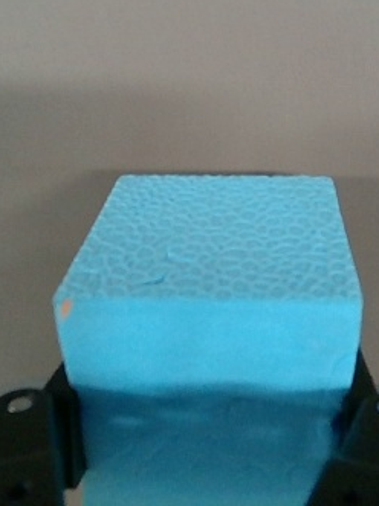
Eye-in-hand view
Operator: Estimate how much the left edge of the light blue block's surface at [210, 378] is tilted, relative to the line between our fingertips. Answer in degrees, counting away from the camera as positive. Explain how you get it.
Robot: Normal (right, down, forward): x=-0.10, y=0.48, z=-0.87
Line between the fingertips: x=0.99, y=-0.01, z=-0.12
Result: 0
